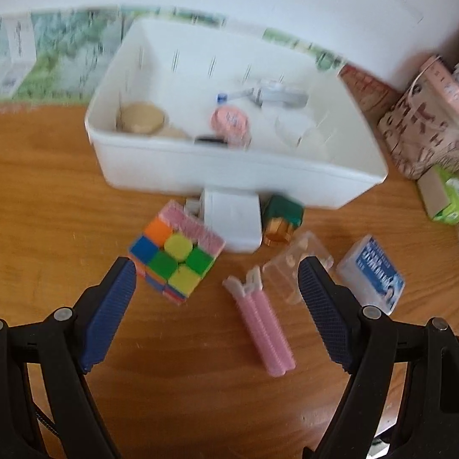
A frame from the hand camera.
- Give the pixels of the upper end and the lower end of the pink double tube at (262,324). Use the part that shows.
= (241,271) and (283,375)
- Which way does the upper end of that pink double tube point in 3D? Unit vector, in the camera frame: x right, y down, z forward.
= x=-0.37, y=-0.90, z=0.24
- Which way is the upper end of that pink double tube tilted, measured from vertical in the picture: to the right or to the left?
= To the left
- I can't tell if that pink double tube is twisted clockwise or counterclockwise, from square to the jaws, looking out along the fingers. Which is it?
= Counterclockwise
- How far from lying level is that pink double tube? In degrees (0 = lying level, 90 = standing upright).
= 1°
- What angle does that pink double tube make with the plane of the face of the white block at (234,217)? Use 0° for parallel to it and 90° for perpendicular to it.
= 1°
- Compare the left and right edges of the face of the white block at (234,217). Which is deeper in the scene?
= The right edge
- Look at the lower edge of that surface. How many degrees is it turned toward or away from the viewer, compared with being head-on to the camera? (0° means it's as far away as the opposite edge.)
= Toward the viewer by 24°
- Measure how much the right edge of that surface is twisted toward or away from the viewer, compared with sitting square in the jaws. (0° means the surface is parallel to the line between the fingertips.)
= Away from the viewer by 14°
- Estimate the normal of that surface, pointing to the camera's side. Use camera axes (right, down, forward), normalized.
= x=0.30, y=-0.35, z=-0.89
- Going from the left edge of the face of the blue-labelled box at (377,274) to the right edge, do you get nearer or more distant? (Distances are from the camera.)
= More distant
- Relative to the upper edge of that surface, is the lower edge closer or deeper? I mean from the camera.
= Closer
